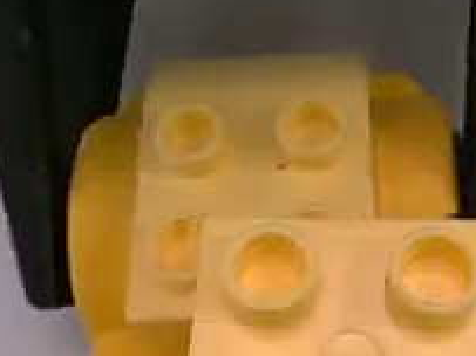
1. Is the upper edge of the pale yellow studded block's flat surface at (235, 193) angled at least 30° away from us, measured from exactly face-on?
No.
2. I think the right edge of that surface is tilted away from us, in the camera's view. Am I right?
No.
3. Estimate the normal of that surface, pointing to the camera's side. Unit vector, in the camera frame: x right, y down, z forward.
(-0.23, -0.38, -0.90)
